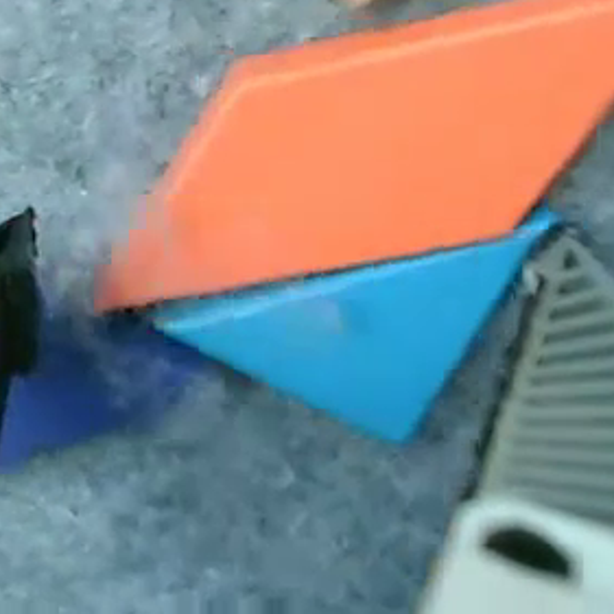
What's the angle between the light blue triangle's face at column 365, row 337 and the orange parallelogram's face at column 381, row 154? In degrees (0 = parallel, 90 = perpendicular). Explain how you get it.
Normal (right, down, forward): [0.09, 0.53, -0.84]
Other normal: [0.06, 0.53, -0.85]
Result: 1 deg
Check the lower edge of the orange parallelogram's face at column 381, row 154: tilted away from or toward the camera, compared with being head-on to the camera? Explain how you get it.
Normal (right, down, forward): [0.06, 0.53, -0.85]
Result: Away from the camera
